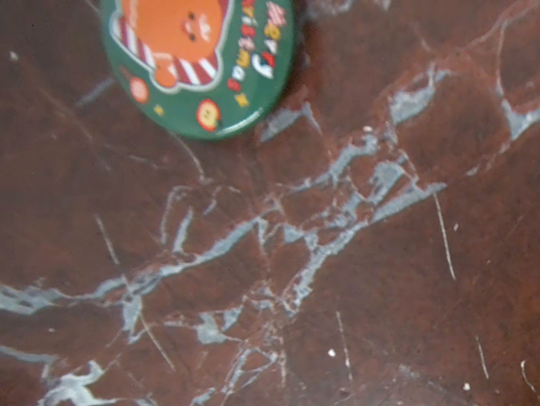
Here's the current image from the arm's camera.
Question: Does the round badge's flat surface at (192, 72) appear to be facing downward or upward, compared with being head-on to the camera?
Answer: up

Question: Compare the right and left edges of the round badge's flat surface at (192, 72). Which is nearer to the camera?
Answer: right

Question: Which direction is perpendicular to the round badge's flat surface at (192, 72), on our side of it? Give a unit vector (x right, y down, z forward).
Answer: [-0.59, -0.08, -0.81]

